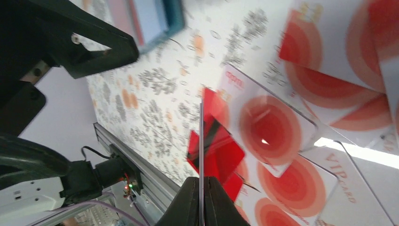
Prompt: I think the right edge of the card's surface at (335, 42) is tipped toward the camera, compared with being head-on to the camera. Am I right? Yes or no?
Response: Yes.

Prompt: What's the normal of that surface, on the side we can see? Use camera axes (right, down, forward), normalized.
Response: (-0.79, 0.22, -0.58)

